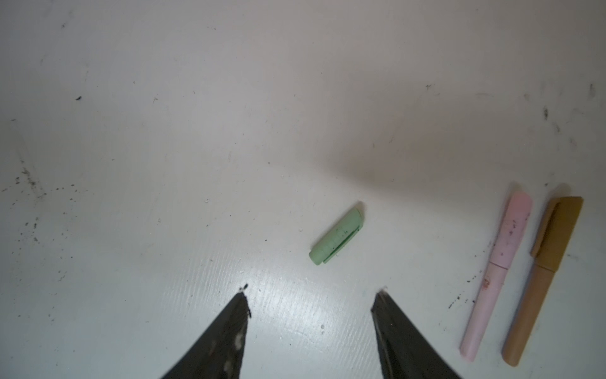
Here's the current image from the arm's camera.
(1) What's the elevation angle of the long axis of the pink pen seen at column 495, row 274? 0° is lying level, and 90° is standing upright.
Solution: 3 degrees
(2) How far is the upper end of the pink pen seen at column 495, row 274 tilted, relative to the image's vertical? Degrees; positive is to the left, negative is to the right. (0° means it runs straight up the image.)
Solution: -20
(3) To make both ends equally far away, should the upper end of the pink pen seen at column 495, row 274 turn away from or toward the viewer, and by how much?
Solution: Turn it 11 degrees away from the viewer
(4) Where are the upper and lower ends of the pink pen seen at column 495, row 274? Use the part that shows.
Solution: column 525, row 192 and column 465, row 359
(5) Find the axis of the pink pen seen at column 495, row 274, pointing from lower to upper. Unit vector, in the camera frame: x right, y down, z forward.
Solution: [0.26, -0.96, -0.13]
